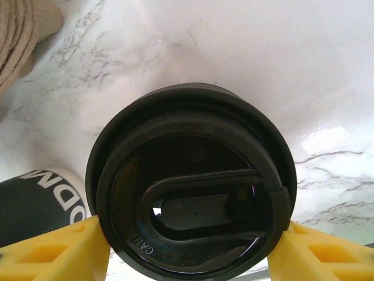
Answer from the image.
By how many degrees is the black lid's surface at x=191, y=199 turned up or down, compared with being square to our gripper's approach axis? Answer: up by 13 degrees
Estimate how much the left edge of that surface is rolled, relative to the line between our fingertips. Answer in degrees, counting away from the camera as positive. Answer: 3
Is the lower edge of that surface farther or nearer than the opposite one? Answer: farther
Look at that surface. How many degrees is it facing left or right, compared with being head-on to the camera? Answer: left by 2 degrees
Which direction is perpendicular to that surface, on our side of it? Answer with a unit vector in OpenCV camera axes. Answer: [-0.06, 0.22, -0.97]
